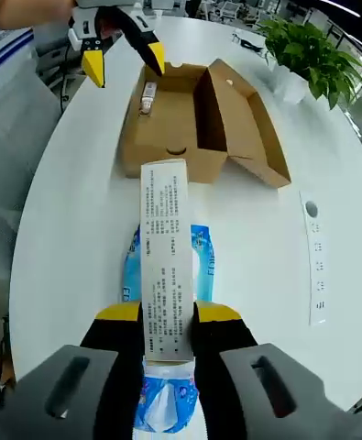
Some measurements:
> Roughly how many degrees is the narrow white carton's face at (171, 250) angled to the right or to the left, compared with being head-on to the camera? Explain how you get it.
Normal (right, down, forward): (0.00, -0.28, -0.96)
Result: 2° left
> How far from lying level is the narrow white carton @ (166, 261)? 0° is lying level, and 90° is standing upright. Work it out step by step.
Ends: upper (164, 160); lower (168, 361)
Axis, lower to upper (right, down, forward): (-0.04, -0.96, 0.28)
Up: (0.13, -0.32, -0.94)
Result: 3°
